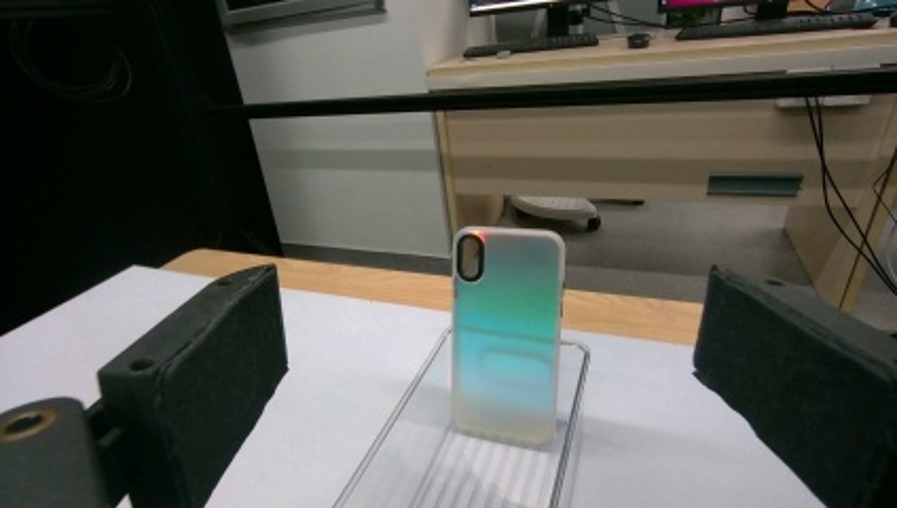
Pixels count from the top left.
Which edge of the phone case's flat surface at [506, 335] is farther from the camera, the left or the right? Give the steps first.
Normal (right, down, forward): x=-0.37, y=0.19, z=-0.91
Result: Left.

